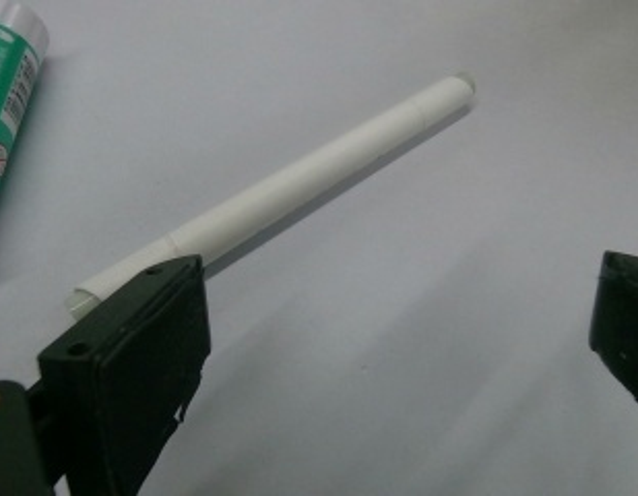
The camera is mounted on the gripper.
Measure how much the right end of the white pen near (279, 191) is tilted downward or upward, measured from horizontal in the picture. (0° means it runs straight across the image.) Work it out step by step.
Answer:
Ends: right (475, 85); left (67, 307)
Result: 28 degrees up
